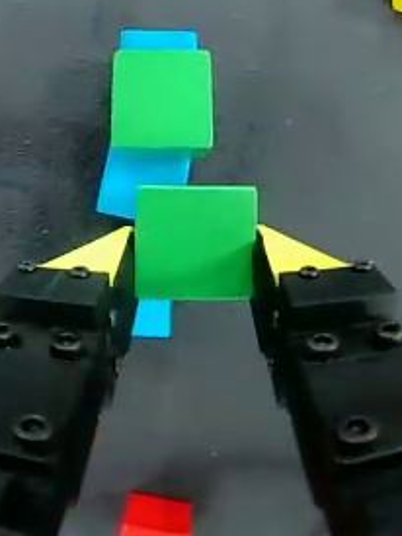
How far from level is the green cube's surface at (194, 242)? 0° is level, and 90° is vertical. 2°
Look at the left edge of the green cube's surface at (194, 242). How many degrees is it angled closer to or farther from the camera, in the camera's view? 1° closer
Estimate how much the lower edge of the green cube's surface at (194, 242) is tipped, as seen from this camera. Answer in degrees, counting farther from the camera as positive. 8
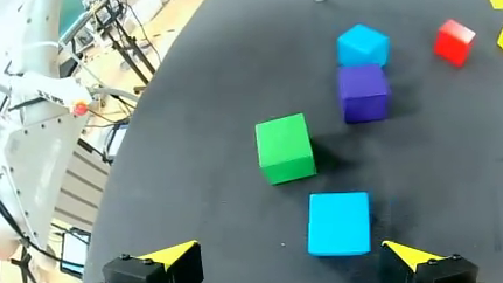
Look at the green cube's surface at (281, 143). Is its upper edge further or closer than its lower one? further
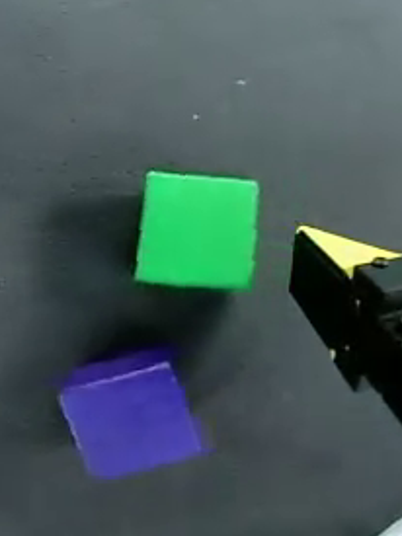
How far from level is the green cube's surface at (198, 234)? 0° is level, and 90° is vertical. 1°
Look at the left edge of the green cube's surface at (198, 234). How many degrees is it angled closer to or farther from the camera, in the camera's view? 6° closer
